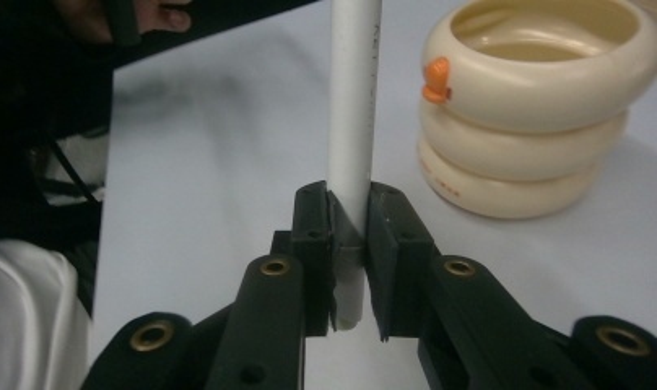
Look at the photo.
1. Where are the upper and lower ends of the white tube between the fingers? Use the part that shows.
353,0 and 349,327
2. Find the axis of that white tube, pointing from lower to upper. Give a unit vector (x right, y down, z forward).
(-0.01, -0.93, -0.37)
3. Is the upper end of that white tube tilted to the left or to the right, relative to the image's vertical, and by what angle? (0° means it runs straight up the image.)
to the right by 1 degree
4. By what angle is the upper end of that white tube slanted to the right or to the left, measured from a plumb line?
to the right by 10 degrees
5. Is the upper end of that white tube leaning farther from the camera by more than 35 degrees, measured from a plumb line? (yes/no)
no
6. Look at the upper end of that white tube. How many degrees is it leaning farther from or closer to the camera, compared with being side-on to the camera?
closer to the camera by 21 degrees
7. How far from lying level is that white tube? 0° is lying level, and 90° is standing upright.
62 degrees
